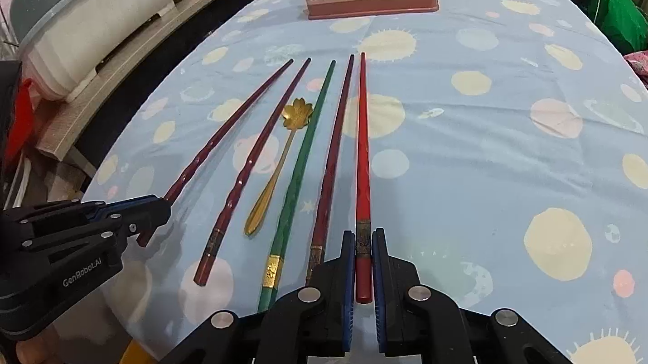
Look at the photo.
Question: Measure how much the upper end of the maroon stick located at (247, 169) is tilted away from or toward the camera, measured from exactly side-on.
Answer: 32° away

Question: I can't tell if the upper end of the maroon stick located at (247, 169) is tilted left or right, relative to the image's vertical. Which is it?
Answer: right

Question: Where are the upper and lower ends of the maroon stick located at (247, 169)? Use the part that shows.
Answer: (309, 58) and (198, 285)

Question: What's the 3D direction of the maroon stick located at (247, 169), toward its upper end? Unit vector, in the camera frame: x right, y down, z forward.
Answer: [0.27, -0.82, 0.50]

